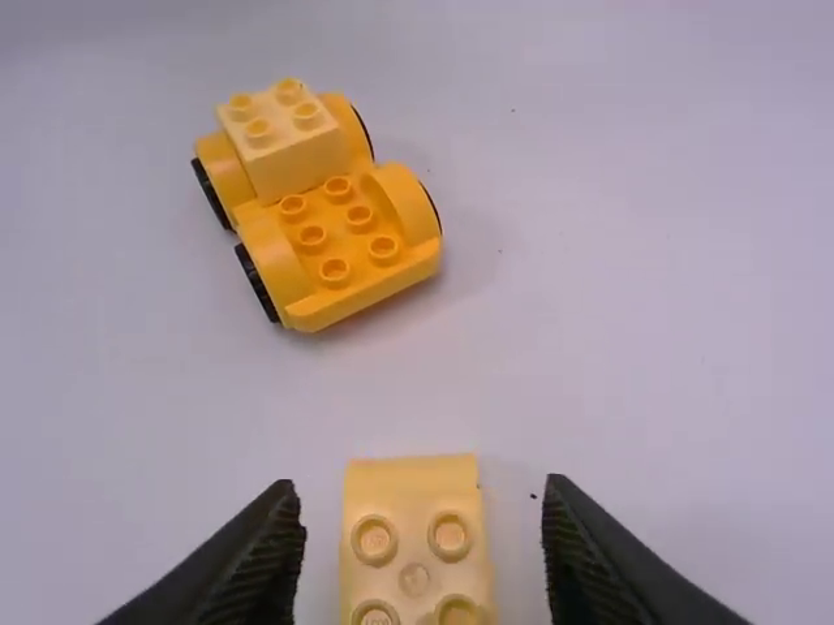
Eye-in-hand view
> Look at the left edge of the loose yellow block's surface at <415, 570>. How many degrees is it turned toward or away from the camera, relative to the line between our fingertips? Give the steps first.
Normal (right, down, forward): (-0.01, -0.60, -0.80)
Line between the fingertips: (1.00, -0.01, -0.01)
Result: 0 degrees
